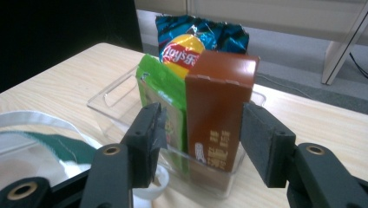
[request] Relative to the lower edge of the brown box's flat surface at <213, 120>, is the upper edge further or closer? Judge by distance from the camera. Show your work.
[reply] Normal (right, down, forward): (-0.35, 0.65, -0.68)
Result: Closer
